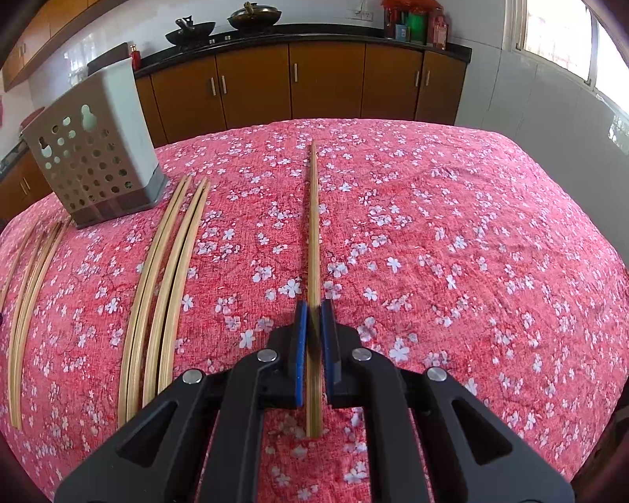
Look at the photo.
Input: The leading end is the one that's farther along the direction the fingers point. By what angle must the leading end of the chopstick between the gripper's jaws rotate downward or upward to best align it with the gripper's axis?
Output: turn it 34 degrees downward
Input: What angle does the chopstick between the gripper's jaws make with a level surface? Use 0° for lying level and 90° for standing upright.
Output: 1 degree
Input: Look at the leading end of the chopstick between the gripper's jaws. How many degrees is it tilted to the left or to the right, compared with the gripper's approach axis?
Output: 0 degrees
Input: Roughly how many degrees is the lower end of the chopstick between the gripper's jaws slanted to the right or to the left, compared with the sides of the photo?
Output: 0 degrees
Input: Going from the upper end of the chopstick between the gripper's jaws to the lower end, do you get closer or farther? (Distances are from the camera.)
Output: closer
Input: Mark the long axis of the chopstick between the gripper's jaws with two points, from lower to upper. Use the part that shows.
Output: 313,437 and 314,140
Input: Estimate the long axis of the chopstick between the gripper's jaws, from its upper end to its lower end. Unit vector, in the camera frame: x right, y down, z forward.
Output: x=0.00, y=0.76, z=-0.65
